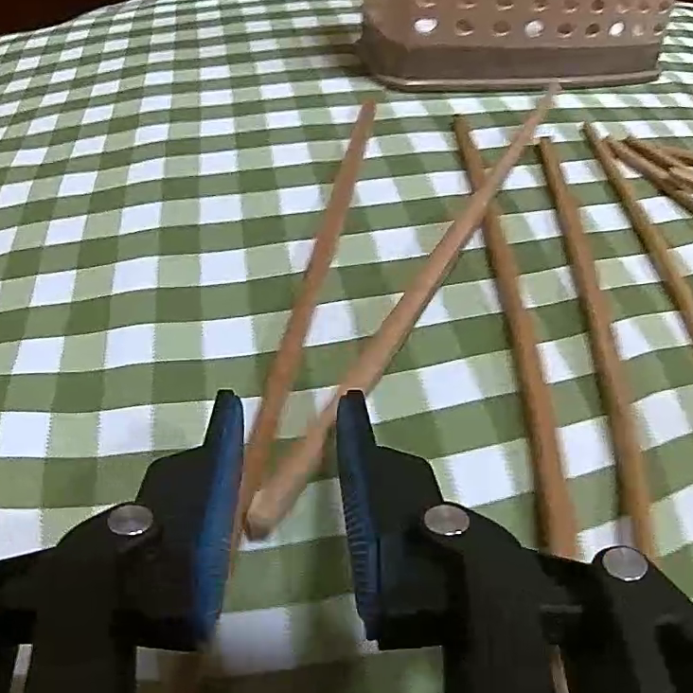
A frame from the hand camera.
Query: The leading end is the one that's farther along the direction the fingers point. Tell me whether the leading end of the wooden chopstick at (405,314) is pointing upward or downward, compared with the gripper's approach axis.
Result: upward
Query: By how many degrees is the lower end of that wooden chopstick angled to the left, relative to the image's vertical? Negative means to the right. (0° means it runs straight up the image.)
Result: 35
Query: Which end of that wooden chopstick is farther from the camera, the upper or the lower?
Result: the upper end
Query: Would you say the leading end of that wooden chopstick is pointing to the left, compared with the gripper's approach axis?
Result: nope
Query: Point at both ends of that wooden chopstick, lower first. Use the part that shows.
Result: (243,531) and (552,86)
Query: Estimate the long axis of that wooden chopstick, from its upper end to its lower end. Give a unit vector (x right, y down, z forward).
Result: [-0.51, 0.67, -0.54]
